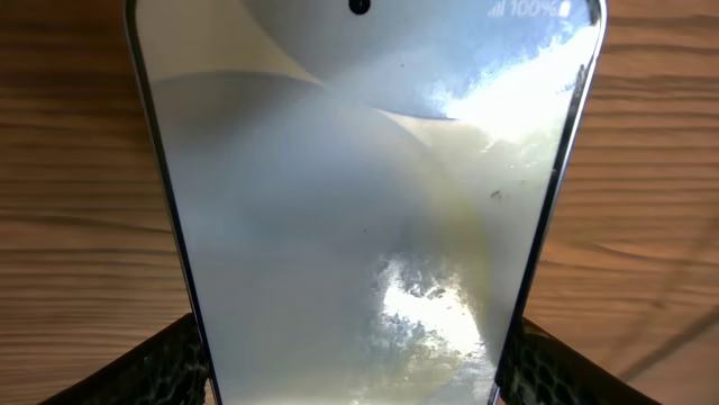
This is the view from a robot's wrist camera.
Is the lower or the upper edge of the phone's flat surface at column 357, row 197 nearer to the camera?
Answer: The upper edge.
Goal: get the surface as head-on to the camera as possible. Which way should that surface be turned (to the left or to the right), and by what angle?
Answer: 0 degrees.
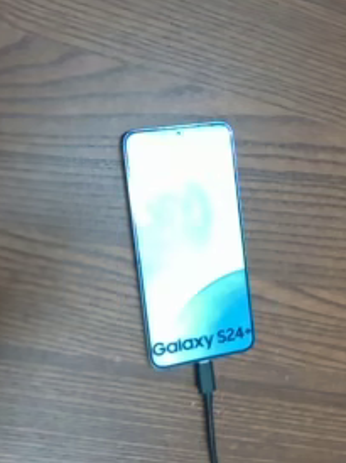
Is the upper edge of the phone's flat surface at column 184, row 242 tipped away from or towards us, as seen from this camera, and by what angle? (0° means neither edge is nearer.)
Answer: 6 degrees towards us.
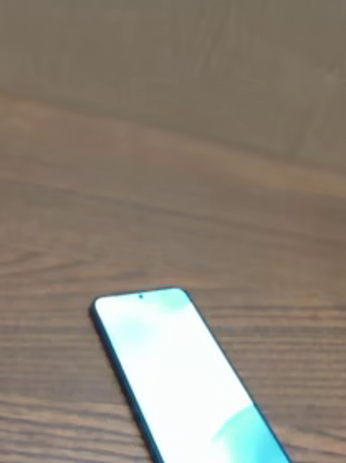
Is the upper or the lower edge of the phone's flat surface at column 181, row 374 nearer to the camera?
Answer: The lower edge.
